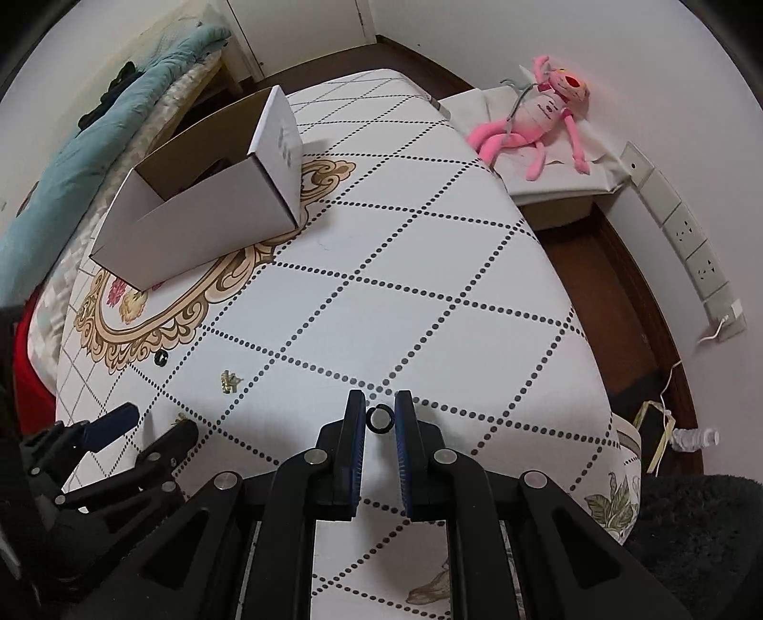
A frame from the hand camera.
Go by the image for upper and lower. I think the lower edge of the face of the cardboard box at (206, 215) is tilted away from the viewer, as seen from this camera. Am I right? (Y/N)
Y

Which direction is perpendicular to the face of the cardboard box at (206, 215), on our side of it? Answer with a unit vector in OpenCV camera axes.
[0.16, 0.90, -0.41]

